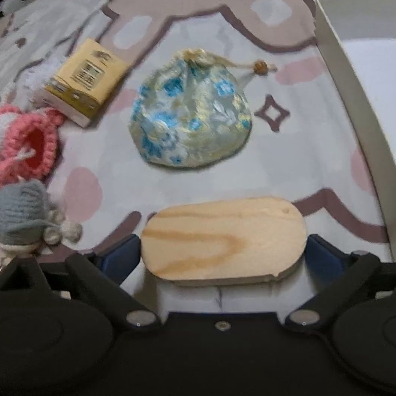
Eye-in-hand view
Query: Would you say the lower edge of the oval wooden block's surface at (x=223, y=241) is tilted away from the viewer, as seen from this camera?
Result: No
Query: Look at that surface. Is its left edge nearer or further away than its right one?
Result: Further away
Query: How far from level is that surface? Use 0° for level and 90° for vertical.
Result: 4°
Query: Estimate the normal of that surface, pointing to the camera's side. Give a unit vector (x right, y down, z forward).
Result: (-0.23, -0.42, -0.88)
